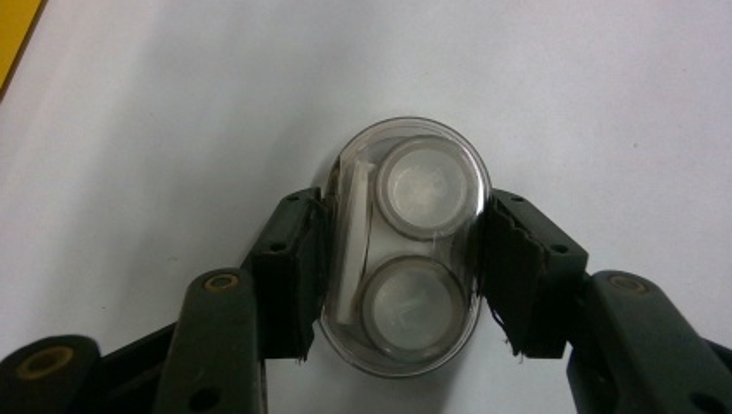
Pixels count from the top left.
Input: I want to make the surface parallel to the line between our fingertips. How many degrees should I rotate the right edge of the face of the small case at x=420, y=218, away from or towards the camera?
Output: Turn it 5 deg towards the camera.
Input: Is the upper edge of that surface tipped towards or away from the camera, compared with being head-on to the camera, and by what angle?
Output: 2 deg away.
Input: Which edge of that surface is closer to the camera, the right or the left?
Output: Left.
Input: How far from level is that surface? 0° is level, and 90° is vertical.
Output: 5 deg.
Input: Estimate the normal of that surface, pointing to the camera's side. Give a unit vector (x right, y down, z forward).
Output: x=0.09, y=-0.06, z=-0.99
